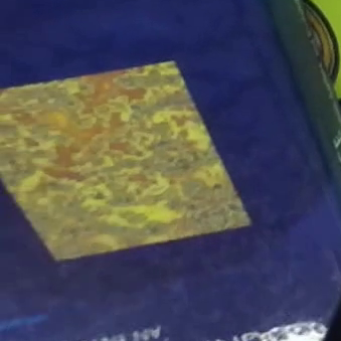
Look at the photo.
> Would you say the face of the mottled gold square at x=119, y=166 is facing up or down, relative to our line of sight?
Down
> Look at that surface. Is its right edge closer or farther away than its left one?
Closer
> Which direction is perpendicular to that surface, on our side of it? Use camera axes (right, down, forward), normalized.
(-0.33, 0.54, -0.77)
